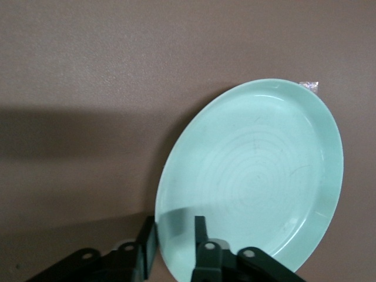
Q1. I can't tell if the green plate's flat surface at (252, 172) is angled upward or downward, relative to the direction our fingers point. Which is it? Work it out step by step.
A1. Normal (right, down, forward): [0.37, 0.20, -0.91]
Fingers: [0.01, -0.08, 1.00]
Result: Down.

